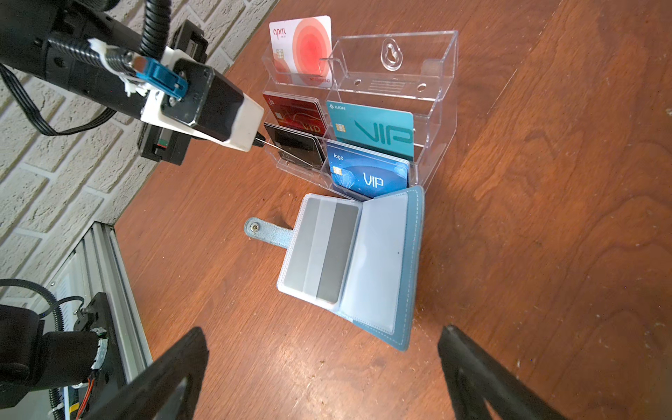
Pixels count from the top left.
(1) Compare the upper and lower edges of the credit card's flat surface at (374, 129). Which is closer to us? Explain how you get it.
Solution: Normal (right, down, forward): x=-0.59, y=0.70, z=-0.39
Result: The upper edge.
